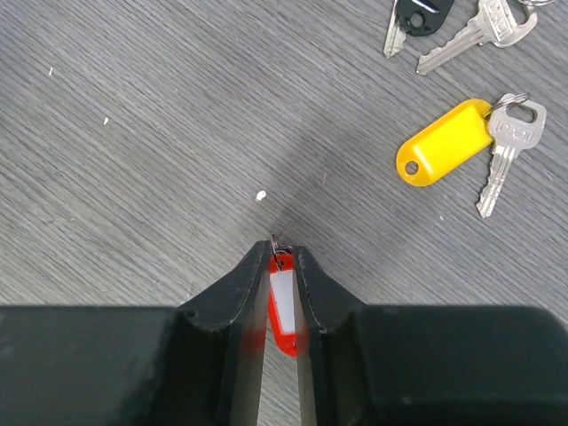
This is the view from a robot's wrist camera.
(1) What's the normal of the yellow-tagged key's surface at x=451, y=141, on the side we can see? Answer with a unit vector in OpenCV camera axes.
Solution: (-0.06, 0.06, -1.00)
